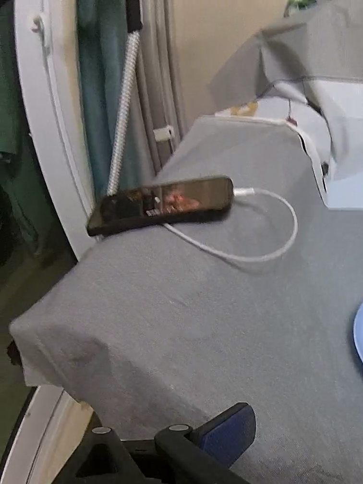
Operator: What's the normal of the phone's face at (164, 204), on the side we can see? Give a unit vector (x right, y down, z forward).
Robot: [-0.20, -0.79, -0.57]
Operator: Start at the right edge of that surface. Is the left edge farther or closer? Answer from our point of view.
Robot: Farther
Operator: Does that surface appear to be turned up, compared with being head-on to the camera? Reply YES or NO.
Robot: YES
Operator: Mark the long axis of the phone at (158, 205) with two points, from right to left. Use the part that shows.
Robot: (233, 195) and (85, 221)
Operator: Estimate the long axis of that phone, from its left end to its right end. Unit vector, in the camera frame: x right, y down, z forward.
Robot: [0.98, -0.13, -0.15]
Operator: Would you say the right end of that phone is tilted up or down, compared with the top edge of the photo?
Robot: Up
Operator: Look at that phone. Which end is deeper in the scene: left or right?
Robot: The left end
